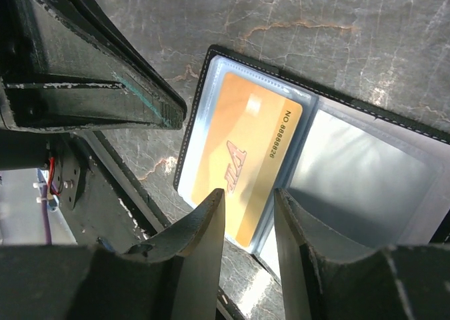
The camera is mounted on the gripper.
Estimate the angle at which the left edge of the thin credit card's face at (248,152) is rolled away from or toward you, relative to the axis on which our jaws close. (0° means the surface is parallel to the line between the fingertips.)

Away from me by 40°.

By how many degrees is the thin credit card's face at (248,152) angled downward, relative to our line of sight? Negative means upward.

4

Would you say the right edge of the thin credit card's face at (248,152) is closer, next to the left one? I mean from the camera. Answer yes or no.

Yes.

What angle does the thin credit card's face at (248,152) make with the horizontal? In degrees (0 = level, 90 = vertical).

1°.

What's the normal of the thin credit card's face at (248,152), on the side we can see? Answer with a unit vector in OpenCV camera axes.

(-0.72, 0.07, -0.69)

